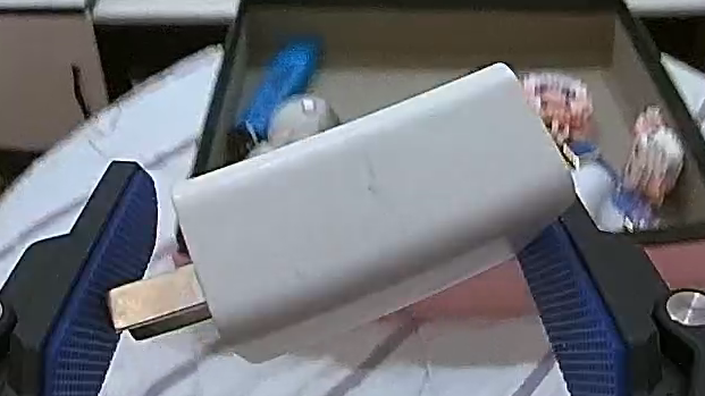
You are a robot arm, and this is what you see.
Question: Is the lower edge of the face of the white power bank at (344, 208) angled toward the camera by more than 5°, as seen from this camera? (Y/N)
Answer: Y

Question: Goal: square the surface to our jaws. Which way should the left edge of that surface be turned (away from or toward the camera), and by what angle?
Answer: Turn it toward the camera by 2°

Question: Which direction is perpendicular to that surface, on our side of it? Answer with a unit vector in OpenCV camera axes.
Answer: [0.01, -0.25, -0.97]

